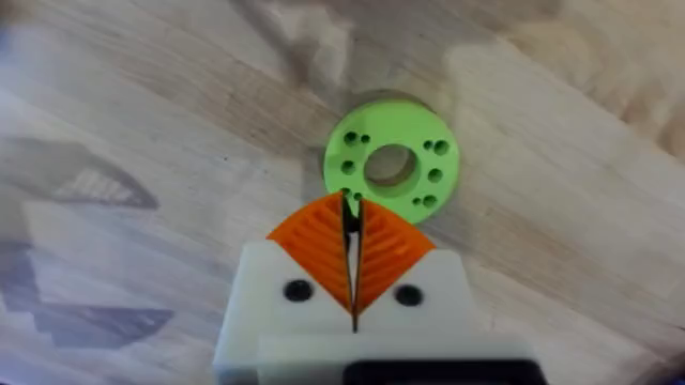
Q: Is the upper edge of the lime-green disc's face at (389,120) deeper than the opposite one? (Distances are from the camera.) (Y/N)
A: N
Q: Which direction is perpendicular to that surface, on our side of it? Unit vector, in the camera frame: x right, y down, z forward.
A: x=0.03, y=0.45, z=-0.89
